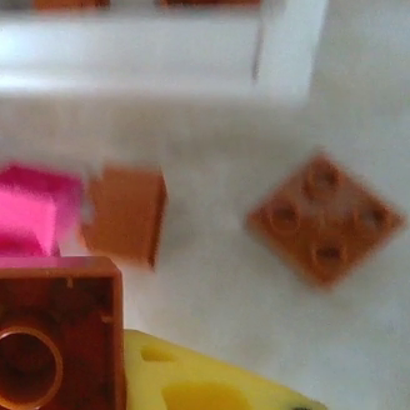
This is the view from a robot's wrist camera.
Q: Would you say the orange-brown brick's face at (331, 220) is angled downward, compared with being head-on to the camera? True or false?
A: False
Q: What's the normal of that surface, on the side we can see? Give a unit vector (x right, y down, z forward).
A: x=0.02, y=-0.23, z=-0.97
